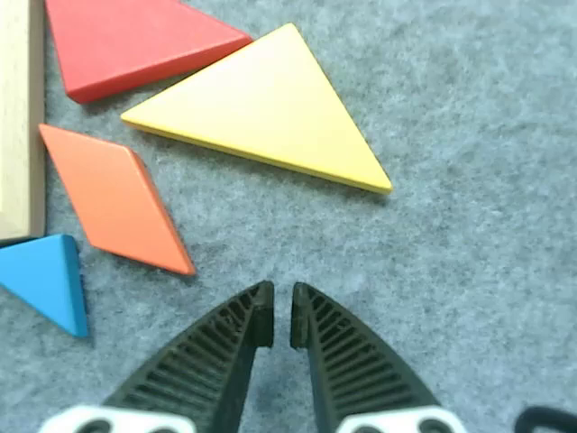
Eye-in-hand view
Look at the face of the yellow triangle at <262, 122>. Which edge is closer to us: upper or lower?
the lower edge
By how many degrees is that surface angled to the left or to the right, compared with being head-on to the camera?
to the left by 7 degrees
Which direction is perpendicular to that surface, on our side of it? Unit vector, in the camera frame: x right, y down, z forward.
[-0.05, -0.17, -0.98]
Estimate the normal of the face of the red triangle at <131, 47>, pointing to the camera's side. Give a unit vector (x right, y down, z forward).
[-0.07, -0.15, -0.99]
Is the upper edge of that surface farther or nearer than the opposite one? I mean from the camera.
farther
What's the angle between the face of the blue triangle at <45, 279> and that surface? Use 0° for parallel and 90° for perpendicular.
1 degree
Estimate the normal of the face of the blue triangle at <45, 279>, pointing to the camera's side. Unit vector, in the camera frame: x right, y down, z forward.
[-0.04, -0.15, -0.99]
